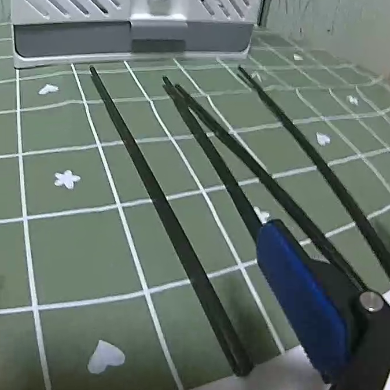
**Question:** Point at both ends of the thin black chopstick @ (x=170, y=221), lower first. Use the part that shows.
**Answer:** (x=246, y=375) and (x=90, y=66)

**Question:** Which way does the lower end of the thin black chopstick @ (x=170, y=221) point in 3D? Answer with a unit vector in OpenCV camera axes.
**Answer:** x=0.44, y=0.71, z=-0.55

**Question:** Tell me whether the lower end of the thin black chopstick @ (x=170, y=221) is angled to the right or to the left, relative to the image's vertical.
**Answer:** Right.

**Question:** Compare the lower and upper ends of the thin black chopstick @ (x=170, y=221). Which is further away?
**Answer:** Upper.

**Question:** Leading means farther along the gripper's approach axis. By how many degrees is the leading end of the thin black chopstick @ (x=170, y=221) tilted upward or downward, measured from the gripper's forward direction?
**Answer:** 22 degrees up.

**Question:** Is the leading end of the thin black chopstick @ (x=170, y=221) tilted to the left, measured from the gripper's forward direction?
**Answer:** Yes.

